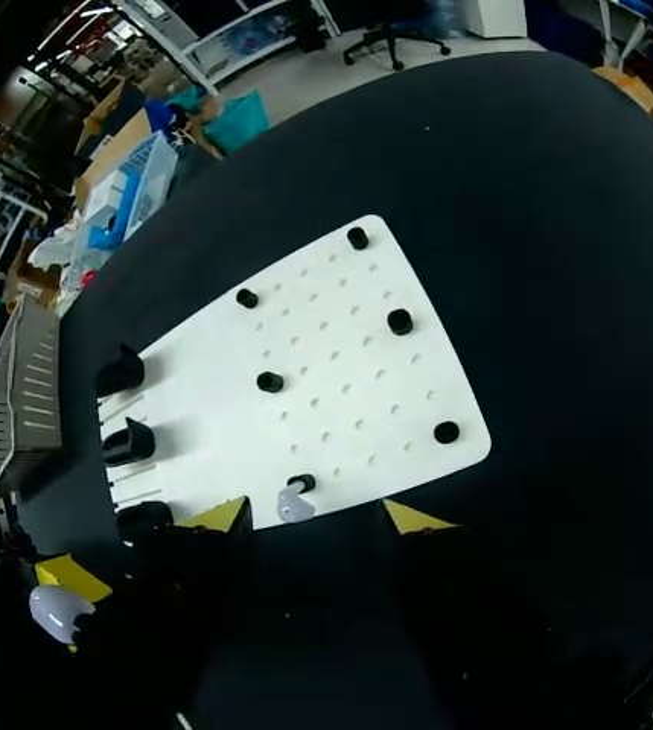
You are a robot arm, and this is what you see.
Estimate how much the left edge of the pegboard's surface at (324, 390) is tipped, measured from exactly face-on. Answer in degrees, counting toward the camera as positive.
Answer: -21
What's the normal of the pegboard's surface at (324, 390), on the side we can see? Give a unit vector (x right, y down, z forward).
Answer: x=-0.35, y=-0.20, z=-0.92
